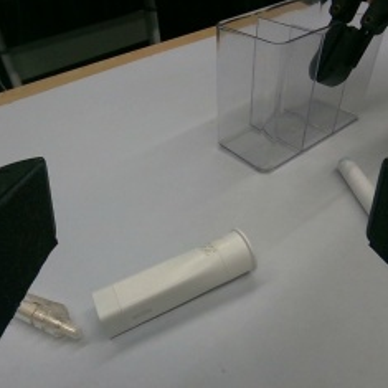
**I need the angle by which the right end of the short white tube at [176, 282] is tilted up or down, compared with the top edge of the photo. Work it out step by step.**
Ends: right [249, 245]; left [100, 320]
Result: 27° up

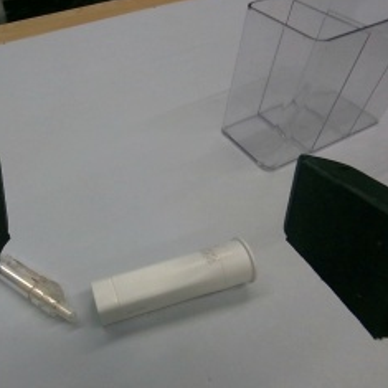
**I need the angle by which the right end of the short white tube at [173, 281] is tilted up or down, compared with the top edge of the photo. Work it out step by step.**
Ends: right [252, 257]; left [95, 304]
Result: 17° up

